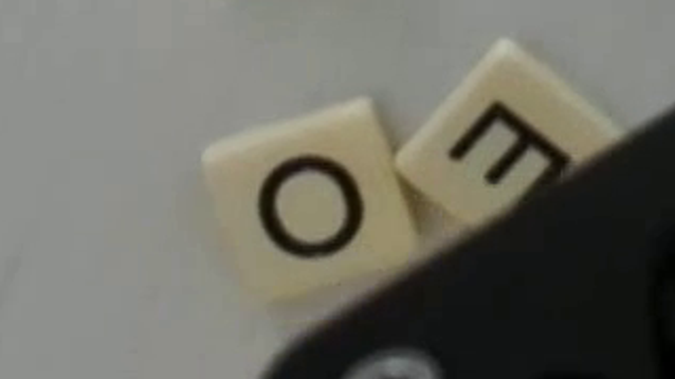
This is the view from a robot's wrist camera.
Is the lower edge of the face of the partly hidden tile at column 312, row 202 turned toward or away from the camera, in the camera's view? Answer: Away.
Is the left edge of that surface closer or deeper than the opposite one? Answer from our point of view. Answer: Deeper.
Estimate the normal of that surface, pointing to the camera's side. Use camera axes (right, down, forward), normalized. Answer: (-0.14, 0.38, -0.91)
